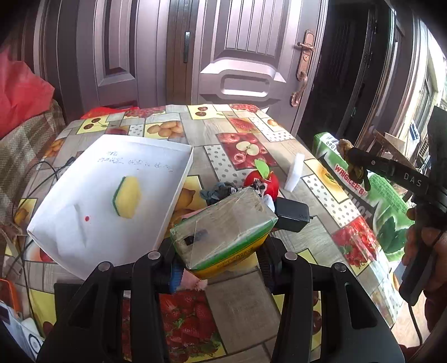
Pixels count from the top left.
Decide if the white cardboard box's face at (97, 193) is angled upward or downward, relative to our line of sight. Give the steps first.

Normal (right, down, forward): [0.15, -0.71, -0.69]
Result: up

